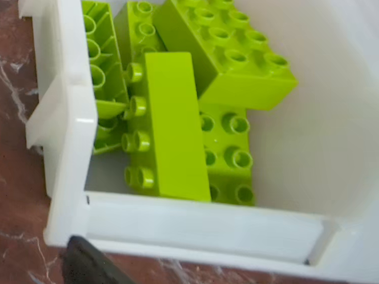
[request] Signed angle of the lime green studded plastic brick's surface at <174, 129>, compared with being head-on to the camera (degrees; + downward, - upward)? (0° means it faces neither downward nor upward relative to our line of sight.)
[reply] -8
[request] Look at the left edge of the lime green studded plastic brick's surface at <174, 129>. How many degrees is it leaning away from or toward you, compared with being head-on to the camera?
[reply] Toward me by 24 degrees.
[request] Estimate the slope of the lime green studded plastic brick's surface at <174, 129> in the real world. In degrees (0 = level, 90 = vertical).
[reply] 16 degrees.
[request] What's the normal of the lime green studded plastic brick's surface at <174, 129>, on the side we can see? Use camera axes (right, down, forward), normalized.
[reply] x=0.42, y=-0.10, z=-0.90
